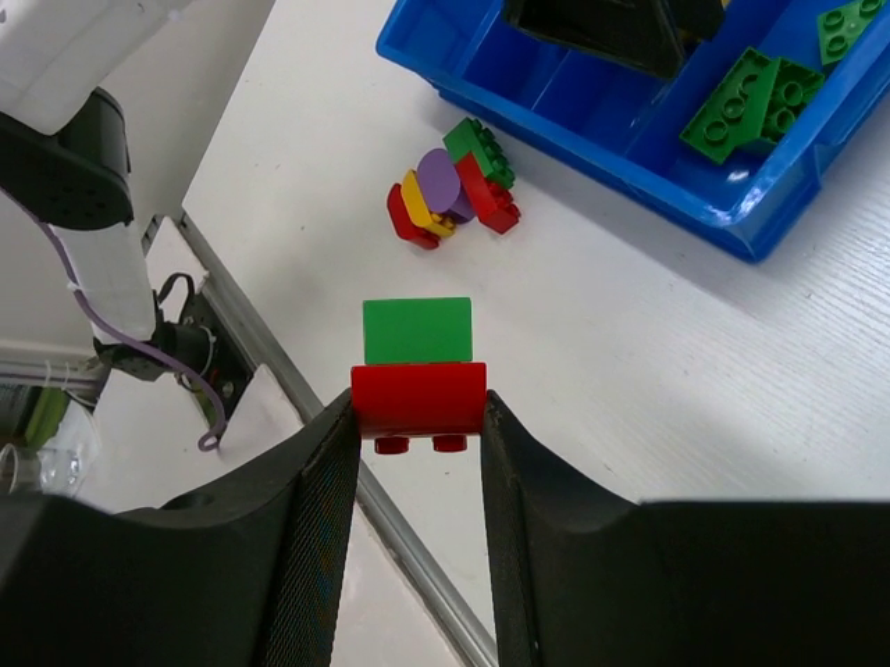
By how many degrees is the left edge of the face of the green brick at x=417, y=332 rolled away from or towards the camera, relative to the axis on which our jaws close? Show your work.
Normal (right, down, forward): (0.08, -0.14, -0.99)
Line between the fingertips: (1.00, 0.01, 0.00)
Result: towards the camera by 5 degrees
